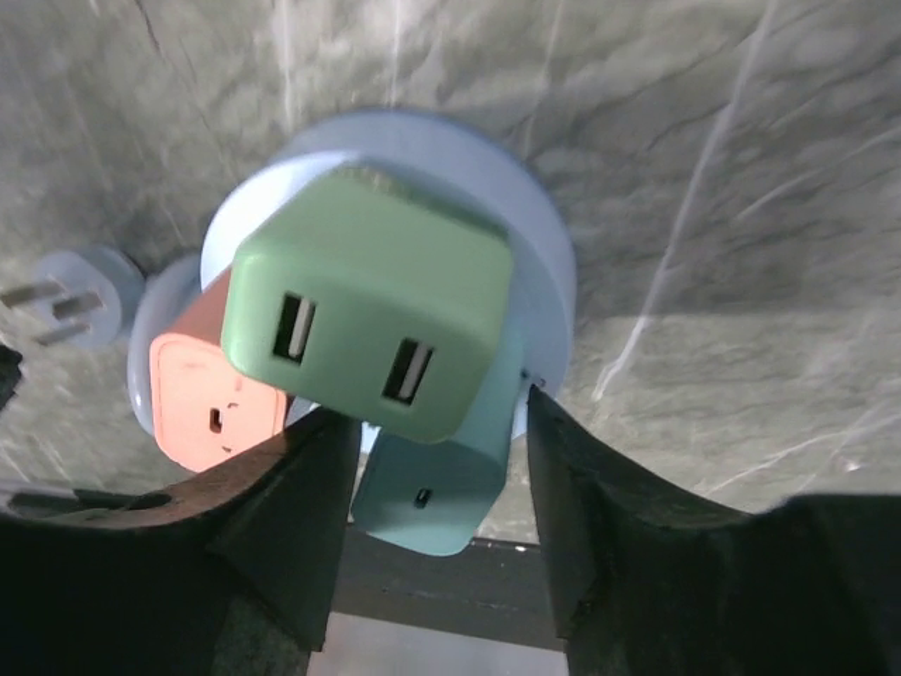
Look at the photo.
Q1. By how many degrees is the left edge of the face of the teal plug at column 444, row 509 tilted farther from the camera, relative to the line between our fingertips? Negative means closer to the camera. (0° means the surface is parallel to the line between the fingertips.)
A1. 3

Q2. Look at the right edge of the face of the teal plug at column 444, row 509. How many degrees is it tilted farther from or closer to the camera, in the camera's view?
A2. 7 degrees closer

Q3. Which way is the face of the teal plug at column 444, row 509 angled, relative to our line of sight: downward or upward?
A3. Down

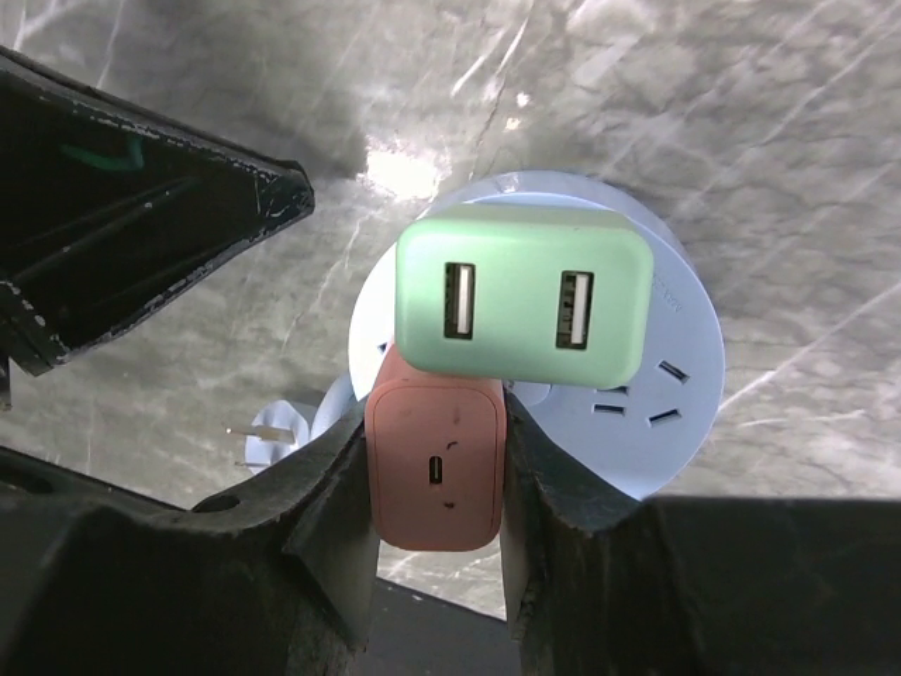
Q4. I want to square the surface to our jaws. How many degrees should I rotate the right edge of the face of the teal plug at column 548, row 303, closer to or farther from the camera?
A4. Turn it 5 degrees farther from the camera

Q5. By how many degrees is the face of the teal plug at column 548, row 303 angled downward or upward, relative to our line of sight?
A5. 12 degrees down

